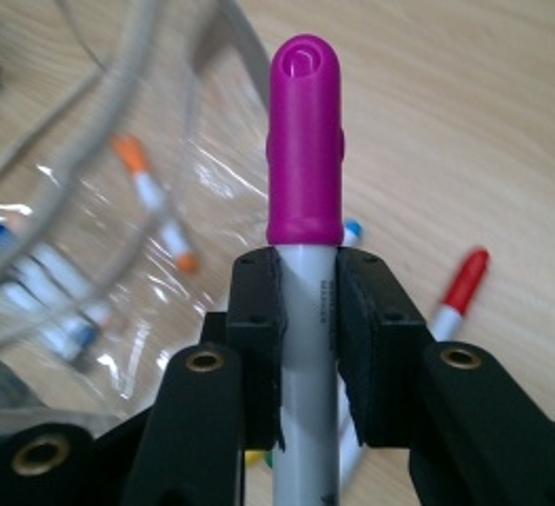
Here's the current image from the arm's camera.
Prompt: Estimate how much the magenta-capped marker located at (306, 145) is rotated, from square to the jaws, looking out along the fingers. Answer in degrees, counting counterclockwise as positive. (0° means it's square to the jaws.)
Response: 1

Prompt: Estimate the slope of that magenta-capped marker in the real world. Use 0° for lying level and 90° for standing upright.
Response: 20°

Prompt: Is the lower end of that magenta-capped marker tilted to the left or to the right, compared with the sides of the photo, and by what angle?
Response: right by 1°

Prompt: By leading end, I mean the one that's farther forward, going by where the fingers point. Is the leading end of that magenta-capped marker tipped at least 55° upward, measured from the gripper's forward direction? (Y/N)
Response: Y

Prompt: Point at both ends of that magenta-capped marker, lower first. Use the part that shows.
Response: (307, 244) and (304, 36)

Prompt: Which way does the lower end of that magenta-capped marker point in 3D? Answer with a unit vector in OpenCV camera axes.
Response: x=0.01, y=1.00, z=-0.01

